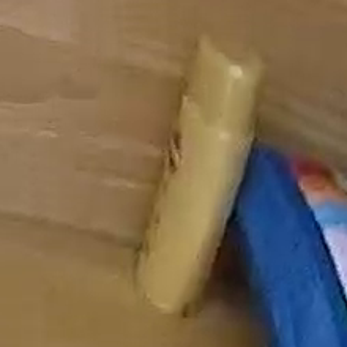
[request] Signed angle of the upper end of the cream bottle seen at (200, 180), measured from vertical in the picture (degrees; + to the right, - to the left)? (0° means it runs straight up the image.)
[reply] 15
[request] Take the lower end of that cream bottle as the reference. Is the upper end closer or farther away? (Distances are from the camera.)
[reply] Closer
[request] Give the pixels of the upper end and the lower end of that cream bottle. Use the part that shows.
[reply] (232, 46) and (162, 313)
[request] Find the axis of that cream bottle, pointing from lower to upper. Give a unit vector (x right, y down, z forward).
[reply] x=0.26, y=-0.89, z=-0.38
